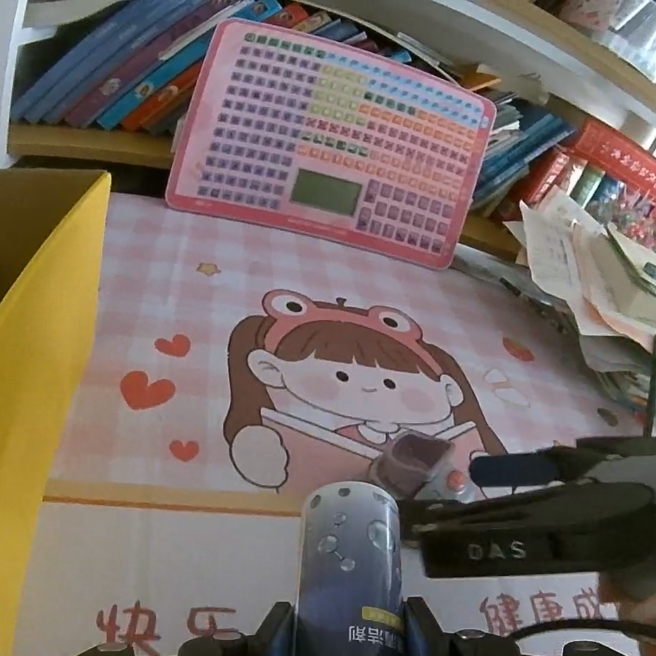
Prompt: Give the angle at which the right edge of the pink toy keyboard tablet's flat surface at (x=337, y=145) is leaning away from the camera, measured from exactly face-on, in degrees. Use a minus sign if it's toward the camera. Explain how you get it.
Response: Normal (right, down, forward): x=0.23, y=0.21, z=-0.95
Result: 14

